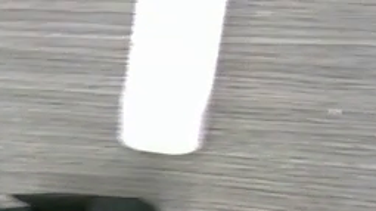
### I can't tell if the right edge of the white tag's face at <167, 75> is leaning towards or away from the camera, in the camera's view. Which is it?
Towards.

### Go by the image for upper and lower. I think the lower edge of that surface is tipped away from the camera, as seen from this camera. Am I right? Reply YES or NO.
NO

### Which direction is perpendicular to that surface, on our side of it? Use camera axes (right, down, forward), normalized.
(-0.10, -0.43, -0.90)

